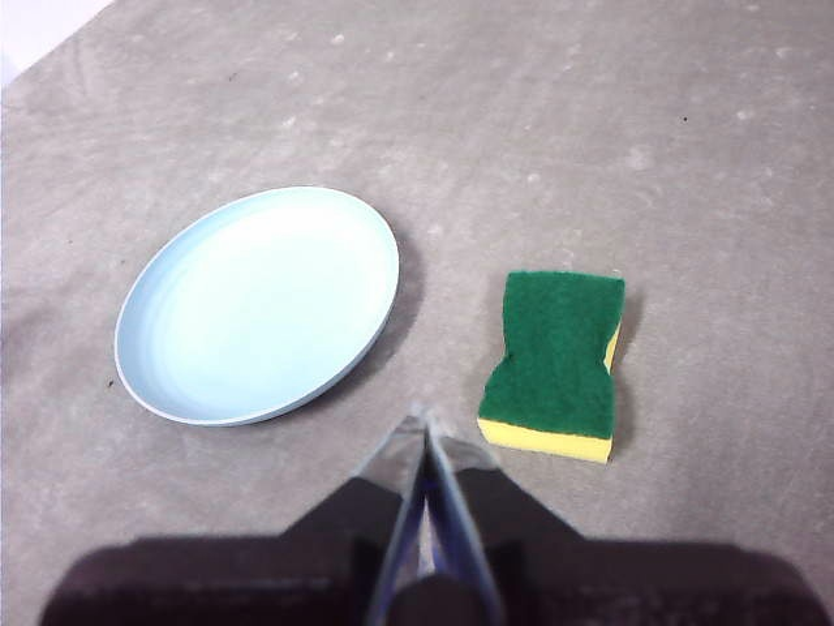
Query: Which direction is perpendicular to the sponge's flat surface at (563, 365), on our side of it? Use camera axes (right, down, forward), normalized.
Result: [-0.27, -0.57, -0.78]
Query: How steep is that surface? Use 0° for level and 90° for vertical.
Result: 3 degrees
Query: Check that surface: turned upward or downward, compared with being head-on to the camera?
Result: Up
